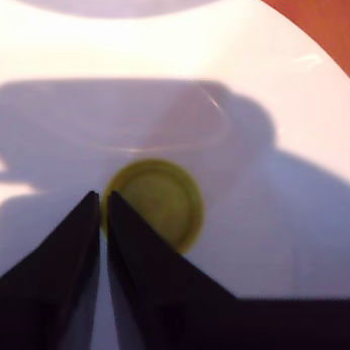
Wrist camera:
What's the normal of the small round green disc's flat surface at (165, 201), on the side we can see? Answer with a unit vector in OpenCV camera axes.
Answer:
(0.07, -0.18, -0.98)
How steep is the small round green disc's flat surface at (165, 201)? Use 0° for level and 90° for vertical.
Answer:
4°
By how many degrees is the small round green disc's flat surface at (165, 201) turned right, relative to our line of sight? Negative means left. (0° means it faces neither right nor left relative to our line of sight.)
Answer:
3
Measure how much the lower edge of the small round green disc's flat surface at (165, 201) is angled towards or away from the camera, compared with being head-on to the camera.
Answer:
Towards the camera by 7°
